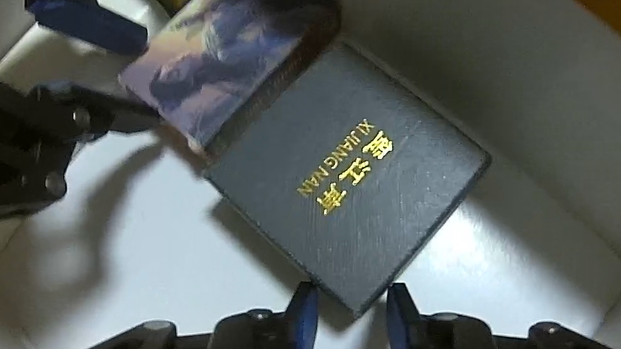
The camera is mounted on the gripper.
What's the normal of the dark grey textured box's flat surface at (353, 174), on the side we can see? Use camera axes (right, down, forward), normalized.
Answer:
[-0.13, -0.32, -0.94]
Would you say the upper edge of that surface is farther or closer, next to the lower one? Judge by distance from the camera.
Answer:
Farther
